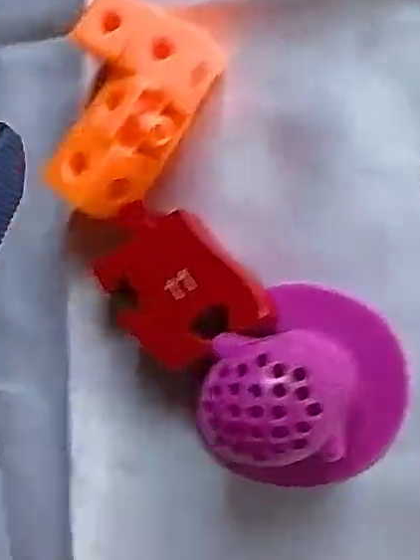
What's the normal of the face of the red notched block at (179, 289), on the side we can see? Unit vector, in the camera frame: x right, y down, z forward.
x=-0.34, y=-0.06, z=-0.94
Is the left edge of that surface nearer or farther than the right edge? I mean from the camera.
farther
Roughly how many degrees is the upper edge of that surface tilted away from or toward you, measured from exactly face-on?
3 deg away
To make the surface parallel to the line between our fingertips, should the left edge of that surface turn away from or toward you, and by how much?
turn it 19 deg toward me
